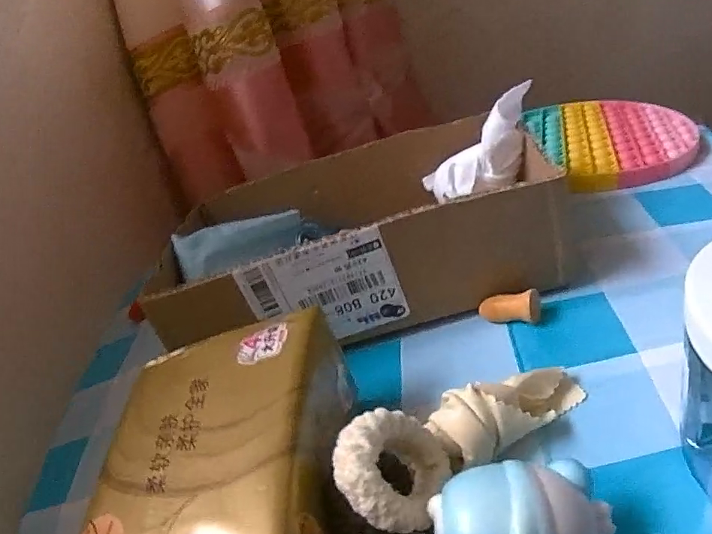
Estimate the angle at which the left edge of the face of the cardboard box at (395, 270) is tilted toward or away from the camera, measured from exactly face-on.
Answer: Toward by 4°
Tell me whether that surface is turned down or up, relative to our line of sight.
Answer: Down
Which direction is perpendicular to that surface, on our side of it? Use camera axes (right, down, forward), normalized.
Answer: (0.01, 0.49, -0.87)
